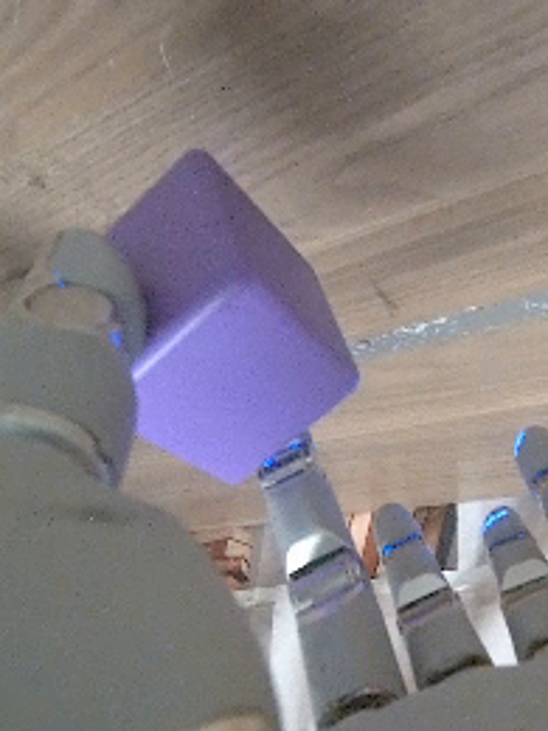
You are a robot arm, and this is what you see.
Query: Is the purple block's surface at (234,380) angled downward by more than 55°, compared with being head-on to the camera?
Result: no
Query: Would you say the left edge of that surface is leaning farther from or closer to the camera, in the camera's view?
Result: closer
